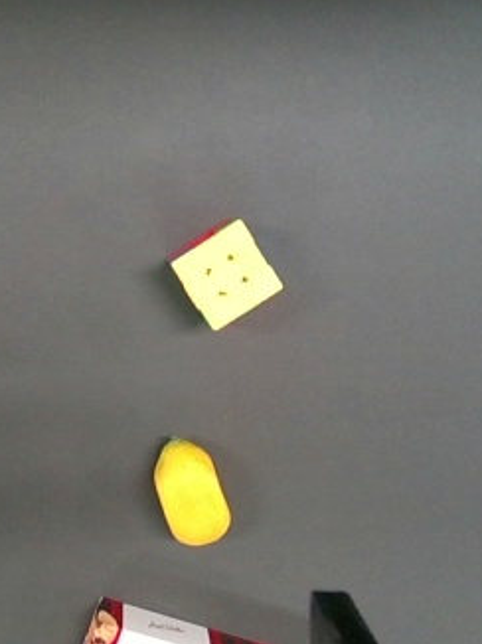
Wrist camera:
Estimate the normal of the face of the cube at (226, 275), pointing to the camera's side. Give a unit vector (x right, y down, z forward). (0.20, 0.19, -0.96)
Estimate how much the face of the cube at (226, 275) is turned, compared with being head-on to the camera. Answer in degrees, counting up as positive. -8
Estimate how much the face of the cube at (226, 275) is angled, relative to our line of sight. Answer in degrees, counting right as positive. 10
